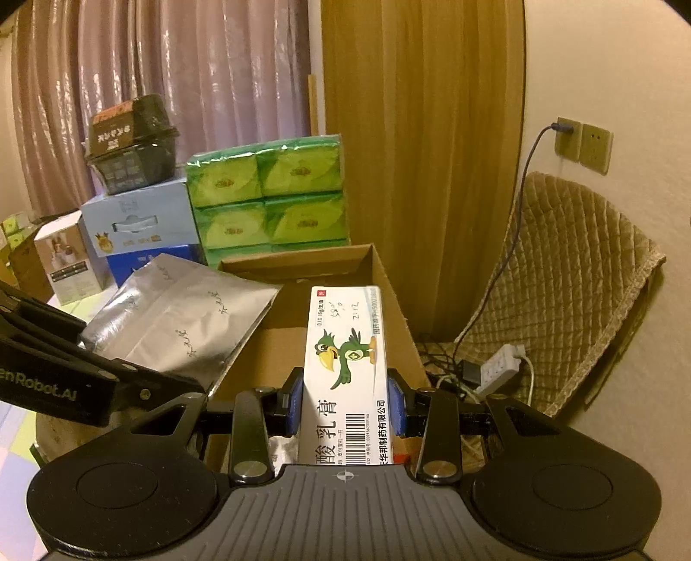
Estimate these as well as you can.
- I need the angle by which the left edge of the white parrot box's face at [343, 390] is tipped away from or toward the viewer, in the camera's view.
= away by 2 degrees
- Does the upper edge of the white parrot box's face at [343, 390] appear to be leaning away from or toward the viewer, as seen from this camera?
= away
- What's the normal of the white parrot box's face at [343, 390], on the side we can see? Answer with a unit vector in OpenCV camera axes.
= x=-0.03, y=-0.67, z=-0.74
